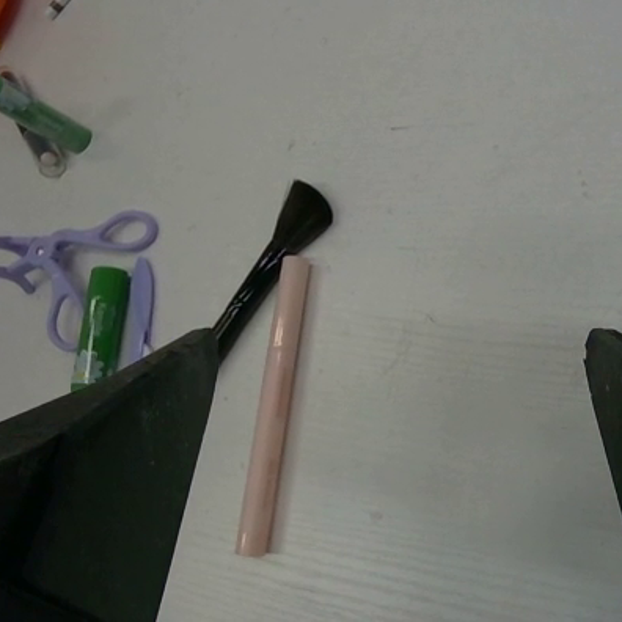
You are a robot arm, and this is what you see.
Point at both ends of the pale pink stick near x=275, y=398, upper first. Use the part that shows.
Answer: x=296, y=256 and x=251, y=556
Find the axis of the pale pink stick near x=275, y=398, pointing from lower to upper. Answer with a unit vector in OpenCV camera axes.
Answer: [0.13, -0.97, 0.20]
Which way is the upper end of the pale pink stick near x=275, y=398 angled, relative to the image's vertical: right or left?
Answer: Right
